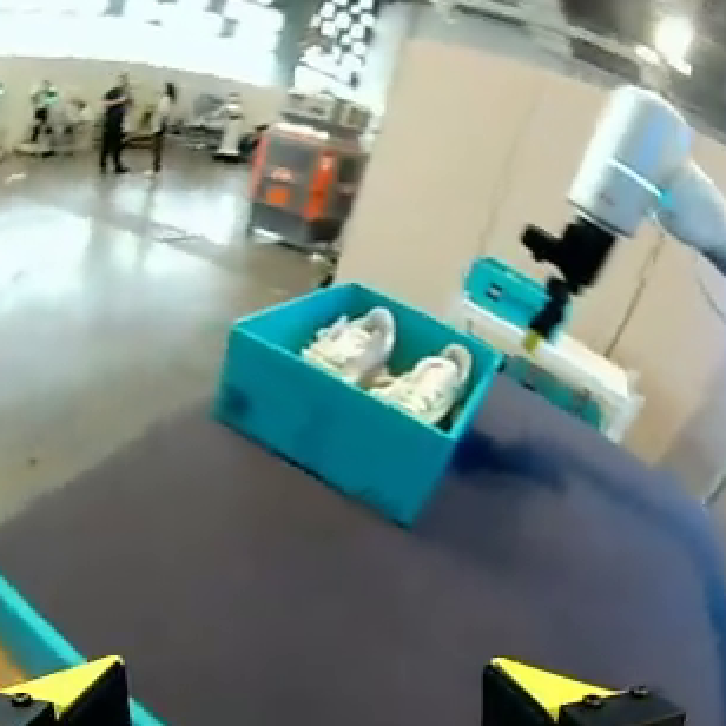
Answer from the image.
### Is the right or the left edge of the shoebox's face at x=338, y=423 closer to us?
Right

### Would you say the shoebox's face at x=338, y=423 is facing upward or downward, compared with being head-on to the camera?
Down

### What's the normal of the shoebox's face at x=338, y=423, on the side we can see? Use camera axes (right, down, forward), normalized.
(-0.39, 0.30, -0.87)

